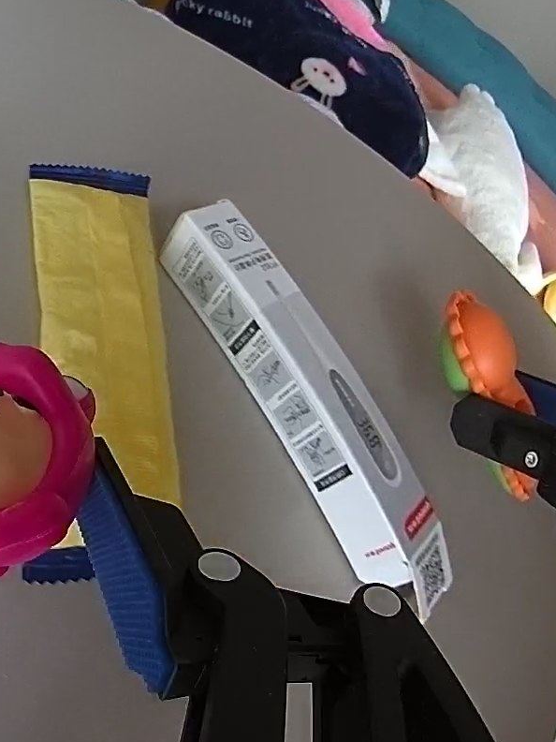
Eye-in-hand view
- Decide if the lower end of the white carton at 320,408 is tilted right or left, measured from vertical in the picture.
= Right.
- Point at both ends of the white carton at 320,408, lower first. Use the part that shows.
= 428,616 and 183,213
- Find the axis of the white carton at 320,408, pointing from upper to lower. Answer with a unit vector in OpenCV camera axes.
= [0.57, 0.81, -0.11]
